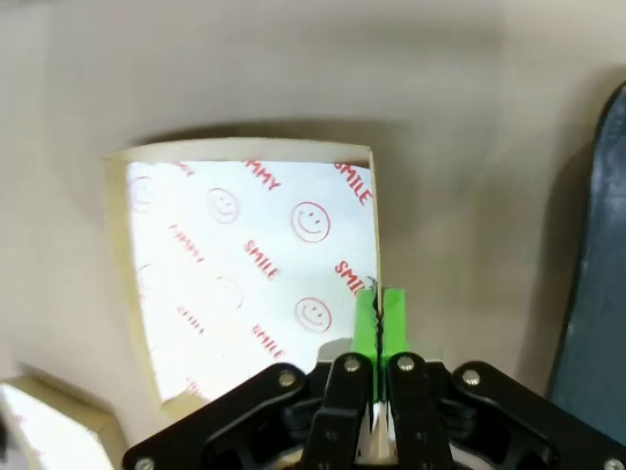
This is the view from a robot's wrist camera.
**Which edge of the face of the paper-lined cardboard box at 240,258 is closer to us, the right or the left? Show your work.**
Normal (right, down, forward): x=-0.32, y=0.27, z=-0.91
Result: the right edge

